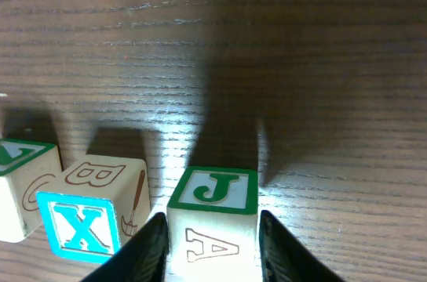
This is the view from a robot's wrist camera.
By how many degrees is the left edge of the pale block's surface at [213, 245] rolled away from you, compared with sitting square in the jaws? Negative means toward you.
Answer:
7
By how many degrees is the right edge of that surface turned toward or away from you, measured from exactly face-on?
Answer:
toward by 9 deg
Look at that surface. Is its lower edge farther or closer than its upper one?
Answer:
farther
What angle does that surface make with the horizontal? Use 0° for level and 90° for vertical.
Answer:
5 deg
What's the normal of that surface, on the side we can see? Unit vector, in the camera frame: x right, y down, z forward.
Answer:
[-0.11, 0.30, -0.95]
